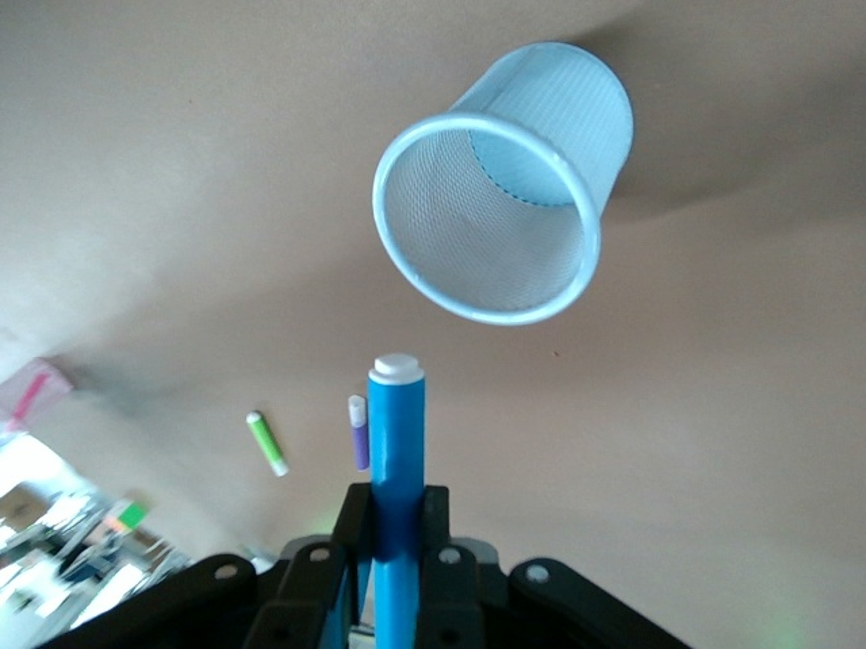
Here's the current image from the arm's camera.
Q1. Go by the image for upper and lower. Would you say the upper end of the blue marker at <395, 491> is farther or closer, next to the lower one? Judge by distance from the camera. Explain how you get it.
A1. Ends: upper <395, 354>; lower <396, 648>
Axis, lower to upper (right, down, forward): [0.01, -0.98, -0.18]
Result: Closer.

